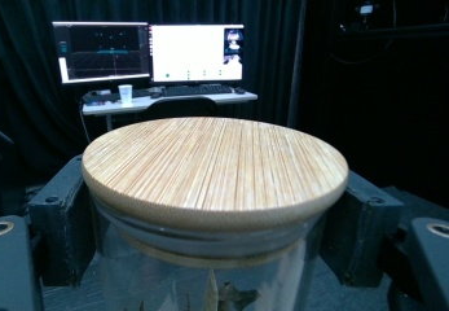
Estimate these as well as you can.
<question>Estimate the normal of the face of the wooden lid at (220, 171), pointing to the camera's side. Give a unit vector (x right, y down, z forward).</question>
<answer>x=0.08, y=-0.91, z=-0.40</answer>
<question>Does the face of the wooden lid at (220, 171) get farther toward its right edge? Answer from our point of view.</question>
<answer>yes</answer>
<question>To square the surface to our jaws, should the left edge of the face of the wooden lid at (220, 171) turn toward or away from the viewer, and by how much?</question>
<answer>turn it away from the viewer by 1 degree</answer>
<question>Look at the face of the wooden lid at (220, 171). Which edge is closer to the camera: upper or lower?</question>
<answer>lower</answer>
